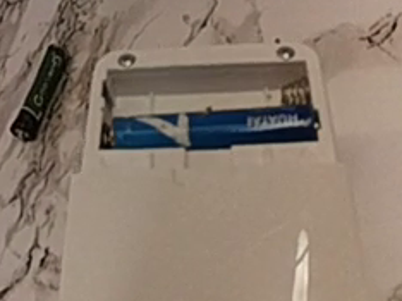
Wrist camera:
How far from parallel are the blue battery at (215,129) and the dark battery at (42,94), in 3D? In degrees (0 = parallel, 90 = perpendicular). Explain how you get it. Ends: right (318,124); left (112,134)
Axis, left to right (right, down, forward): (1.00, -0.05, -0.03)
Other ends: upper (62,48); lower (22,139)
Other axis, lower to upper: (0.24, -0.87, 0.44)
Result: 74 degrees
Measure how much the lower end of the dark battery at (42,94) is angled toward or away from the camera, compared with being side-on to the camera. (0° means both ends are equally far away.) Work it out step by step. Ends: lower (22,139); upper (62,48)
Axis, upper to lower (right, down, forward): (-0.24, 0.87, -0.44)
Result: 26 degrees toward the camera
